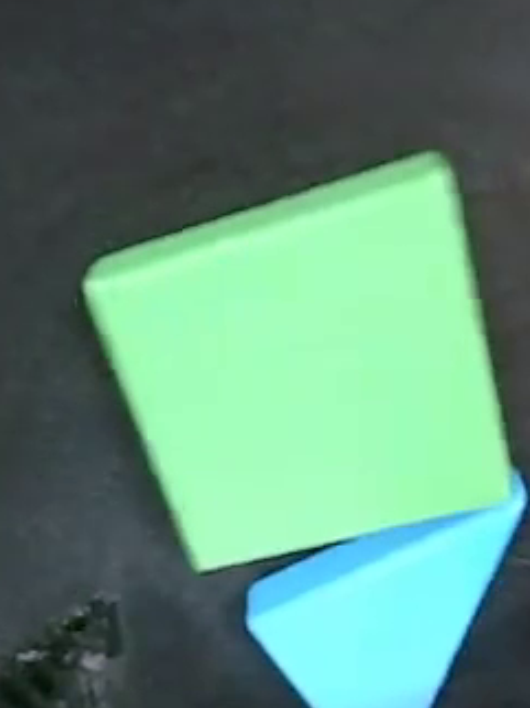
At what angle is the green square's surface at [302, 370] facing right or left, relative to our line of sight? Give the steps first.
Normal (right, down, forward): (-0.04, 0.38, -0.92)
Result: 0°
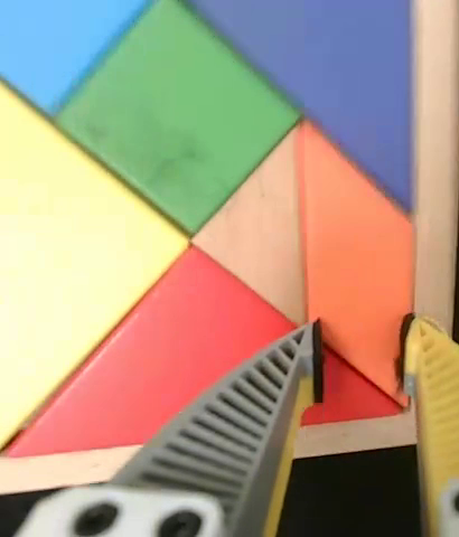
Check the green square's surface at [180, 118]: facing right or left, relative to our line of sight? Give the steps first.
Normal (right, down, forward): (-0.07, 0.27, -0.96)
Result: left
